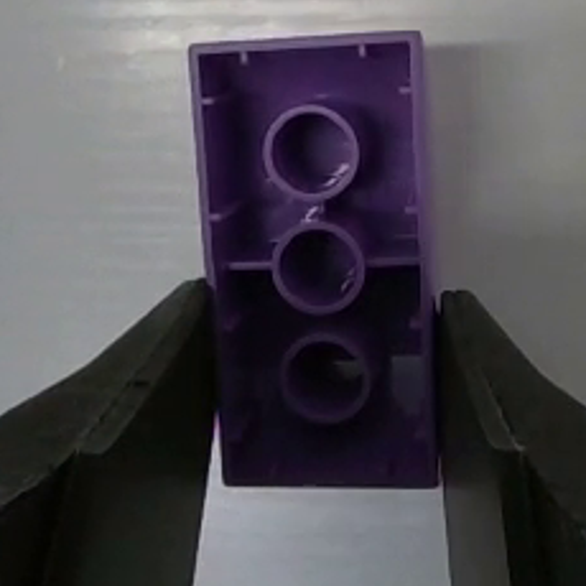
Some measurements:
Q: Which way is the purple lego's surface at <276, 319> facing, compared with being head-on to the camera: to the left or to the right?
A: left
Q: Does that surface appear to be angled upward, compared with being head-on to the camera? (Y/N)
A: N
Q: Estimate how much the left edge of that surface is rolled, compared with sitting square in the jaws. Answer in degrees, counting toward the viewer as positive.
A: -6
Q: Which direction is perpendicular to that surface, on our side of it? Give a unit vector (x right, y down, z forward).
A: x=-0.19, y=0.14, z=-0.97
